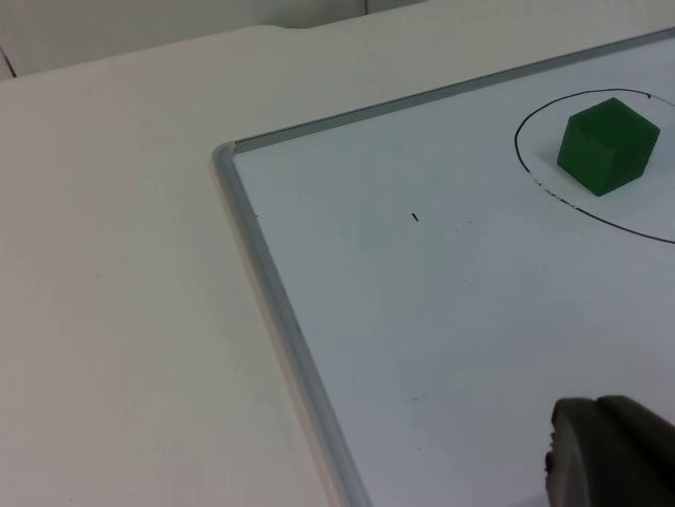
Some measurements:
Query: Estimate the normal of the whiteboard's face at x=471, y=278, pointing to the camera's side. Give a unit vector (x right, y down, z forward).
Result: (-0.04, -0.66, -0.75)
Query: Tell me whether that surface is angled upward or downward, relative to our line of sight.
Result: upward
